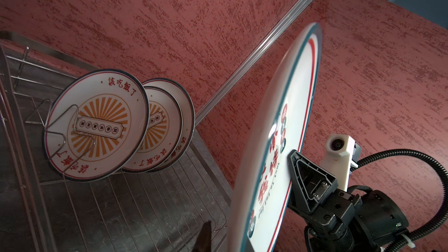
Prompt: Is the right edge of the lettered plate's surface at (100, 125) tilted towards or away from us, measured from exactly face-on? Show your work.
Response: Normal (right, down, forward): x=-0.07, y=-0.35, z=-0.94
Result: Towards us.

